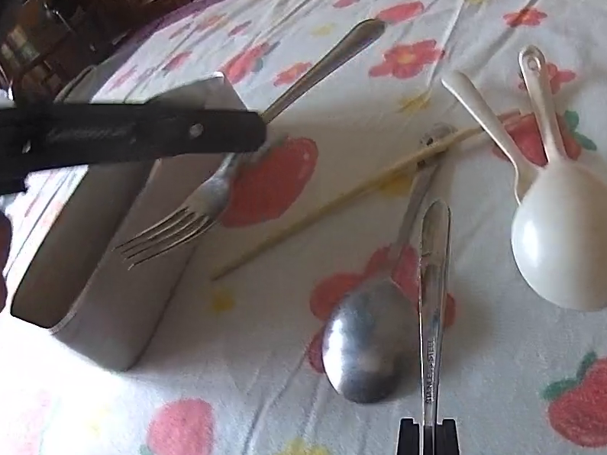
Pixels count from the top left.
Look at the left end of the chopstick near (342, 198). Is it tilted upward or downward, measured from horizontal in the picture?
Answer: Down.
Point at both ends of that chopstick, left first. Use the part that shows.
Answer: (210, 281) and (480, 126)
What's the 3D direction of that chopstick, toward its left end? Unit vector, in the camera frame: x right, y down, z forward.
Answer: x=-0.85, y=0.50, z=0.18
